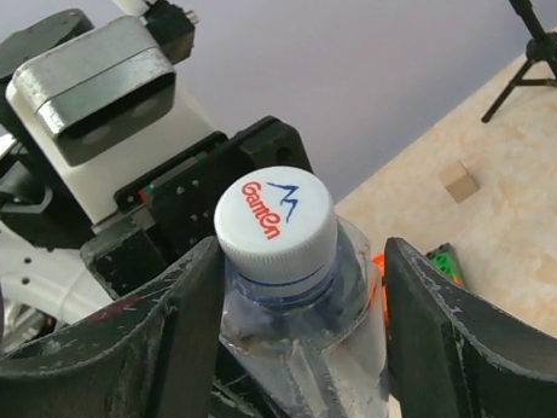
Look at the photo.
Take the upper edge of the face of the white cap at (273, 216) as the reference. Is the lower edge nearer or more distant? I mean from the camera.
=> Nearer.
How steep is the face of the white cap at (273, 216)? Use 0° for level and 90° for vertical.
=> 28 deg.
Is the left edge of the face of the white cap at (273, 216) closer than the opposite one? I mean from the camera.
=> No.
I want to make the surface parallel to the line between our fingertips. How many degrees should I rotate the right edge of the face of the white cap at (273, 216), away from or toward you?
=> Turn it 12 deg away from me.
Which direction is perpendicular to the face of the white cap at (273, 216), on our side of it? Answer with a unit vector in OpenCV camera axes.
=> x=-0.25, y=-0.65, z=-0.72
